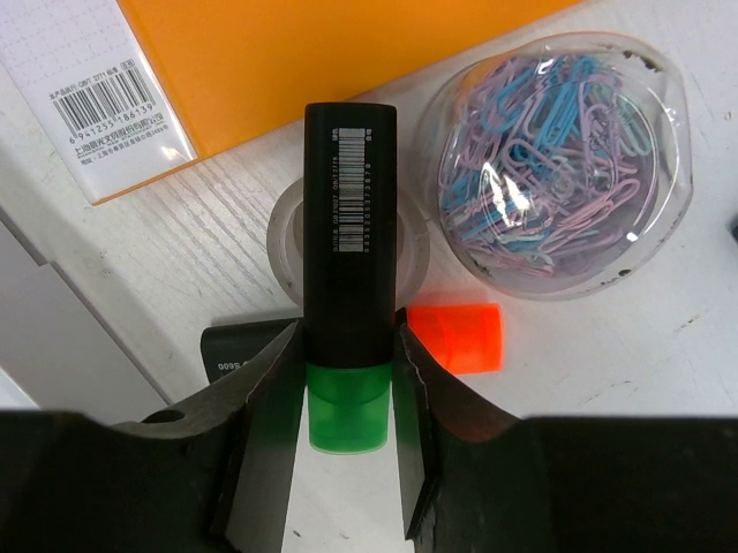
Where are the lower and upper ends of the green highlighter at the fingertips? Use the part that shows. column 349, row 453 and column 350, row 103
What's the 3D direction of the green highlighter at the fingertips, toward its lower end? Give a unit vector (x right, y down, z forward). x=-0.01, y=0.97, z=0.23
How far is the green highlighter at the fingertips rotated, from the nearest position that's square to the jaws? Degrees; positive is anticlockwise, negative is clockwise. 0
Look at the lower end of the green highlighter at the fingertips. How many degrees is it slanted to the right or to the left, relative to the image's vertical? 0°.
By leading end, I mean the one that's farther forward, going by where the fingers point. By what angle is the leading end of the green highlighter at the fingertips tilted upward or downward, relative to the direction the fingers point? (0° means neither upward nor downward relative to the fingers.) 53° upward.
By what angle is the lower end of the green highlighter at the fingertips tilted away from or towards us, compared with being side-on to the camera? 16° away from us.
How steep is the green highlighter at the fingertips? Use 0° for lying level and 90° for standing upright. 7°.
